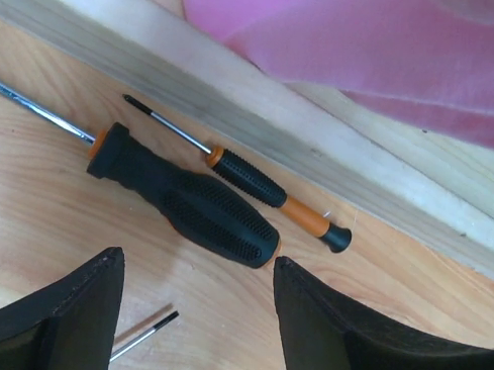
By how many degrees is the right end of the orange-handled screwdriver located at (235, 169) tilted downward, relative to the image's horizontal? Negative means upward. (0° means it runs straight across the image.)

34

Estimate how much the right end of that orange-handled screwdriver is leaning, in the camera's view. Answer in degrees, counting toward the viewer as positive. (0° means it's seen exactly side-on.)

-23

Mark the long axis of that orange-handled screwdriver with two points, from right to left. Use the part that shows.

(347, 245) and (124, 94)

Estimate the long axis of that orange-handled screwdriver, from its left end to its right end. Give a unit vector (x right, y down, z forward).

[0.76, 0.51, 0.39]

